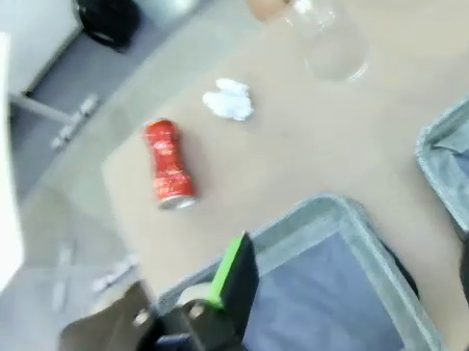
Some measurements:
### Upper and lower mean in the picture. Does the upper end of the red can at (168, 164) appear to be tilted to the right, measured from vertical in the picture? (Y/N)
N

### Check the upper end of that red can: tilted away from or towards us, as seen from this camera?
Away.

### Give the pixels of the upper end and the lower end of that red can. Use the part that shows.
(160, 119) and (177, 209)

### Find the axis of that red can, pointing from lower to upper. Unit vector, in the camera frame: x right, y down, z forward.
[-0.24, -0.94, 0.26]

